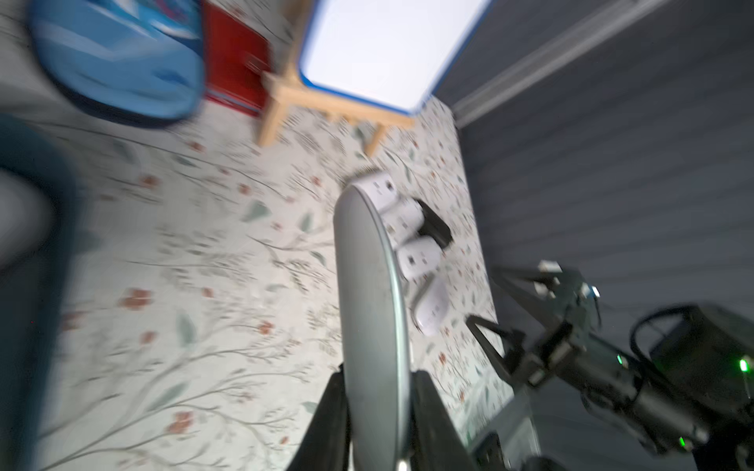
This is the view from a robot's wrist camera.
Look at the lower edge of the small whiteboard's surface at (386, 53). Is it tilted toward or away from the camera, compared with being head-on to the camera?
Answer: away
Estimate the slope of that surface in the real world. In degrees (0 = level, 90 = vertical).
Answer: 66°
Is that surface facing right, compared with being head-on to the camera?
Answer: yes
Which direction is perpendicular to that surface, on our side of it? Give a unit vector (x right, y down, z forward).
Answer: [0.54, 0.77, -0.34]
